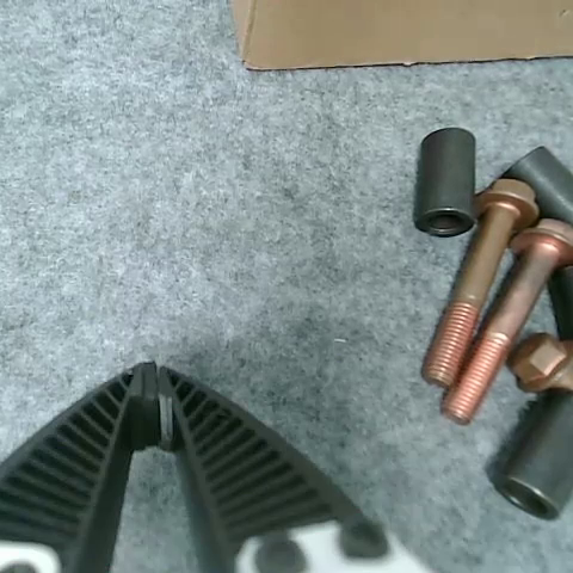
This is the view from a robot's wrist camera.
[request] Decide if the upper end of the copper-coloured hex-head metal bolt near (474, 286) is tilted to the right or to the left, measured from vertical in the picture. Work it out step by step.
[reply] Ends: upper (517, 181); lower (434, 384)
Result: Right
